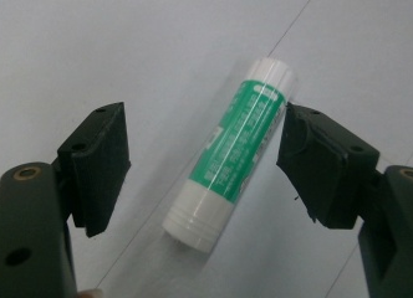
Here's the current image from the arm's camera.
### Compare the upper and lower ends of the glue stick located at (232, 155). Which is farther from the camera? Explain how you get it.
Ends: upper (277, 60); lower (188, 246)
Axis, lower to upper (right, down, forward): [0.44, -0.88, 0.18]
Result: Upper

